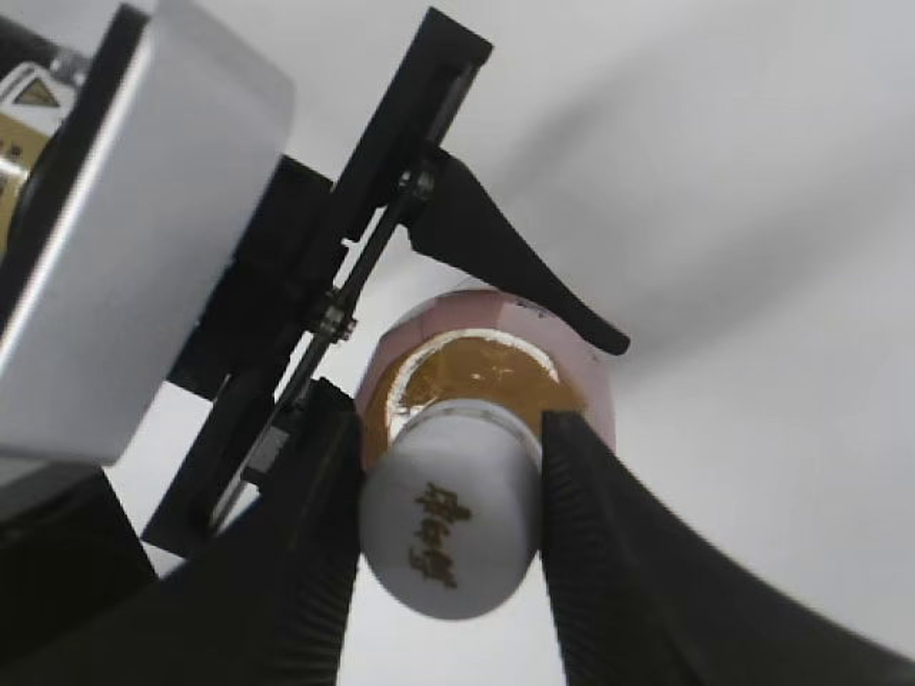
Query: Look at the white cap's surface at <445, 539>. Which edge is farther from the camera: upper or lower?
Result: Lower
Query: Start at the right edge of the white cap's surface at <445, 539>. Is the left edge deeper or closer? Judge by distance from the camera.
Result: Deeper
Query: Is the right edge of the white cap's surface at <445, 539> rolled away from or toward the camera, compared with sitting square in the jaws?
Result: Toward
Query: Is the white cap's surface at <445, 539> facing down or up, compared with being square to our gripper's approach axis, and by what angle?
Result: Up by 15°
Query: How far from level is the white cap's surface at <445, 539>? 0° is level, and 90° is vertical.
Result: 12°
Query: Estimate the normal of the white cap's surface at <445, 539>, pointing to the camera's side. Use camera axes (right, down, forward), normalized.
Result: x=-0.18, y=0.20, z=-0.96
